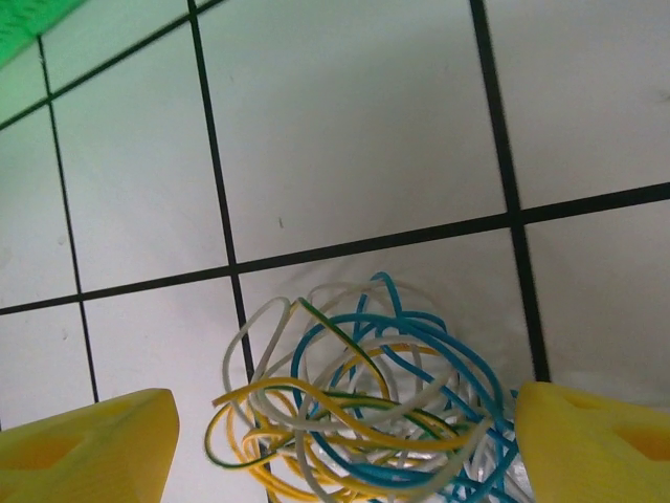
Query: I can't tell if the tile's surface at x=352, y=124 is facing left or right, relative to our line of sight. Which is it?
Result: Left
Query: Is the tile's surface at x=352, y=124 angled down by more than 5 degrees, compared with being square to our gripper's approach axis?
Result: No
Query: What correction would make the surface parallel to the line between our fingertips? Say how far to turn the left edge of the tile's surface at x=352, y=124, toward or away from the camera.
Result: Turn it toward the camera by 26 degrees
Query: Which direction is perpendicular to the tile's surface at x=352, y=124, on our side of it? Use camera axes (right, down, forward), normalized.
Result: x=-0.45, y=0.05, z=-0.89
